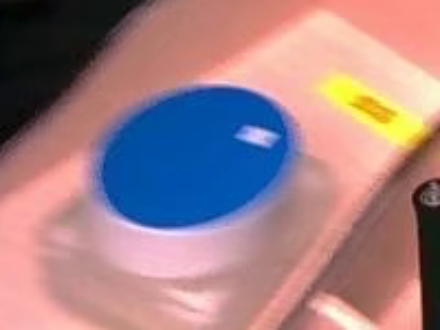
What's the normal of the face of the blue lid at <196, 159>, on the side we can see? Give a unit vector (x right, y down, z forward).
[-0.10, -0.52, -0.85]
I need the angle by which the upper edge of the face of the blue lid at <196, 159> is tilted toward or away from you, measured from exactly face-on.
away by 32°
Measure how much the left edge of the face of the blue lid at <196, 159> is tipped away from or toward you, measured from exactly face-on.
away by 7°
